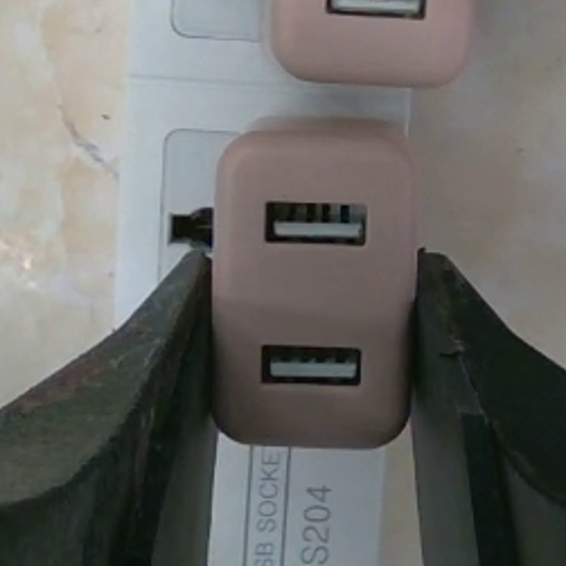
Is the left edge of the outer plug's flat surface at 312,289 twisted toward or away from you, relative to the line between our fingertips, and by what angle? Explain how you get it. Normal (right, down, forward): [-0.04, 0.20, -0.98]
Line between the fingertips: [1.00, 0.01, -0.06]
Result: 1° toward.
